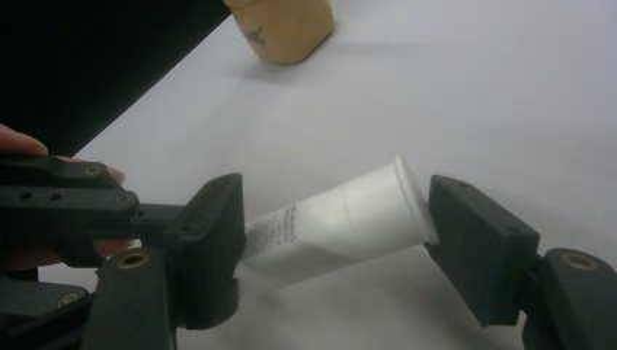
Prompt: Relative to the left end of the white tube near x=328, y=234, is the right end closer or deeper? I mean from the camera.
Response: closer

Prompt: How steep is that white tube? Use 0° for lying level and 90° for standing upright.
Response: 2°

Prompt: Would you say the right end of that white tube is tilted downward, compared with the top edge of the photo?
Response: no

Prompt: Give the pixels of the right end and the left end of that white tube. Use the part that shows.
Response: x=423, y=197 and x=233, y=270

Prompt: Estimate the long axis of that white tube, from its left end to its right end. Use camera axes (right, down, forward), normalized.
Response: [0.87, -0.39, -0.30]

